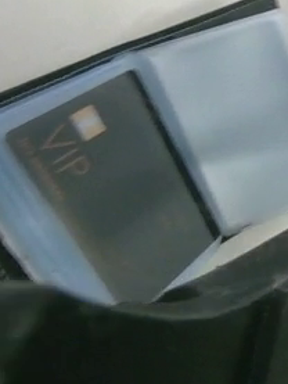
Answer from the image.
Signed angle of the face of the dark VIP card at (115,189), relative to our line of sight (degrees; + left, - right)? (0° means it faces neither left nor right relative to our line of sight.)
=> -32
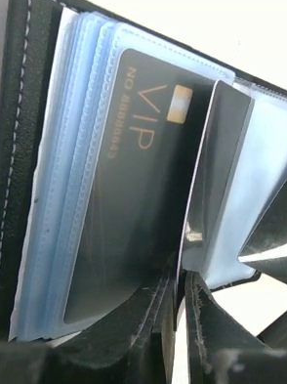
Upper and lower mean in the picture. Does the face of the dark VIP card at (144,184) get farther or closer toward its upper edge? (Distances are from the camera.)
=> Closer
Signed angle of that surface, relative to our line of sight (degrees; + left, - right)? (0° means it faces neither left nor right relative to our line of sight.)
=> -39
